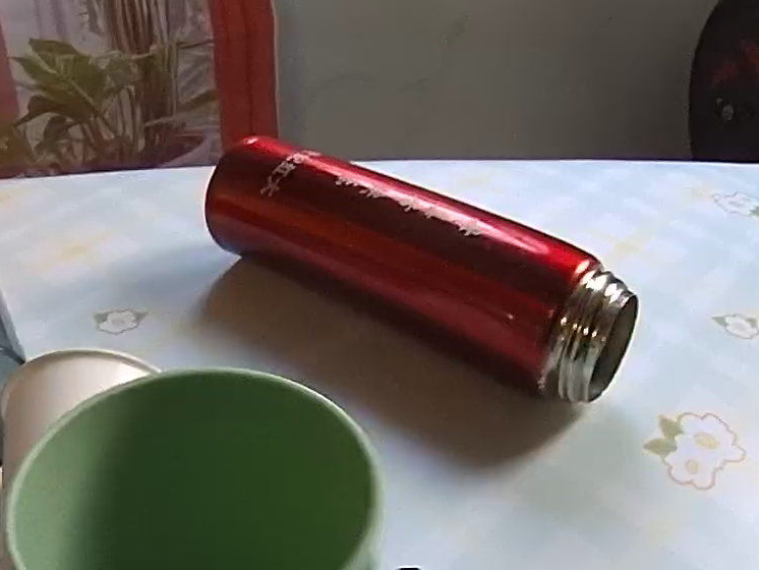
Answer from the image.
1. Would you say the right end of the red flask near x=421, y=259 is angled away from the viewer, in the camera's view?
no
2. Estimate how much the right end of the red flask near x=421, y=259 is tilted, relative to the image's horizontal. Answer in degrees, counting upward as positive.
-24
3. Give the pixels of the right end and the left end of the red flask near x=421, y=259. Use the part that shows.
x=622, y=357 and x=213, y=173
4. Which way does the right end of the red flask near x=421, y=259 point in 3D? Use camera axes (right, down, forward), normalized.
[0.79, 0.37, -0.50]
